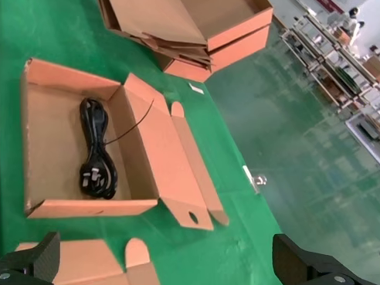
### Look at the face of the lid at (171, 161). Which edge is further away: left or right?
Right

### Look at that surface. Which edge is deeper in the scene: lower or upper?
Upper

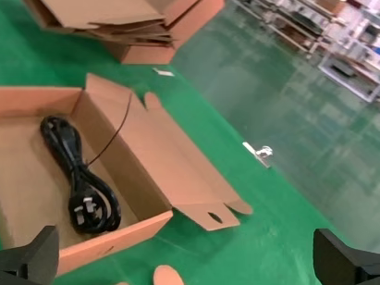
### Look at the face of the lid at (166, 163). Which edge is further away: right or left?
Right

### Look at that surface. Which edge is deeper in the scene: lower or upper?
Upper

